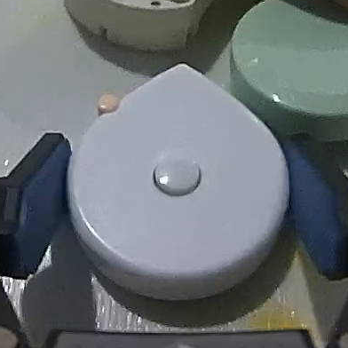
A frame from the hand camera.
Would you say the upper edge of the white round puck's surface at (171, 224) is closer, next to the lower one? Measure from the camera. No.
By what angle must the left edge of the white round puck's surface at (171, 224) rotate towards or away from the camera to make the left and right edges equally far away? 0 degrees.
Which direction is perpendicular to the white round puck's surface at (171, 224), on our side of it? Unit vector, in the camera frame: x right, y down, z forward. (0.00, -0.46, -0.89)
